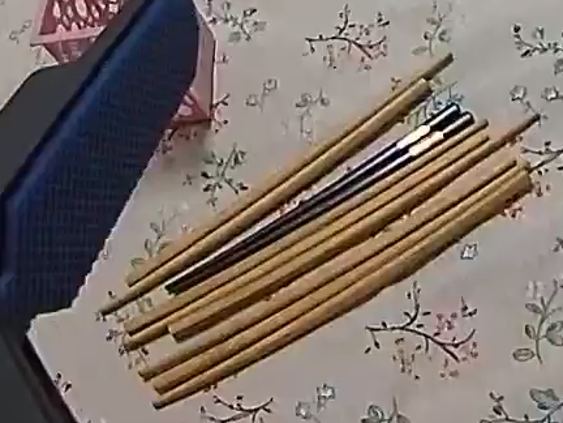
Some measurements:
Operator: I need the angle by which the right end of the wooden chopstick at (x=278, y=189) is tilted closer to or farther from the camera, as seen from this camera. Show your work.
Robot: Ends: right (x=454, y=60); left (x=98, y=307)
Axis, left to right (right, down, forward): (0.80, -0.60, -0.04)
Result: 2 degrees closer
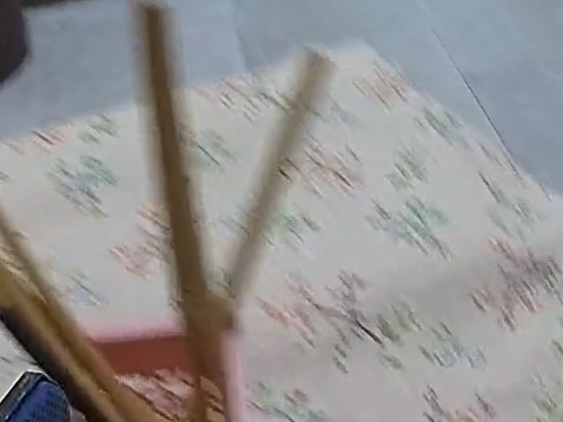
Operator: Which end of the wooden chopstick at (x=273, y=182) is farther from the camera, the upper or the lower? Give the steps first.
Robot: Ends: upper (x=322, y=54); lower (x=225, y=311)
Axis, lower to upper (right, down, forward): (0.35, -0.91, -0.23)
Result: lower
